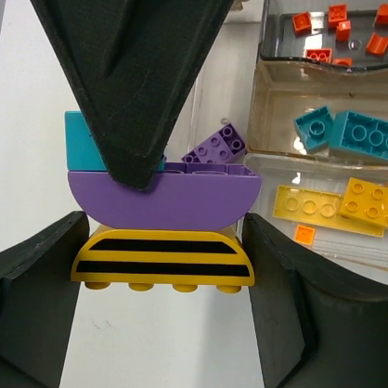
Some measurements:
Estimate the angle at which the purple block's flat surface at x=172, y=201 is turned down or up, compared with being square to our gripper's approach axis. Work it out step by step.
Normal (right, down, forward): [0.04, 0.27, -0.96]
Fingers: [-0.03, -0.79, 0.61]
Result: 37° up
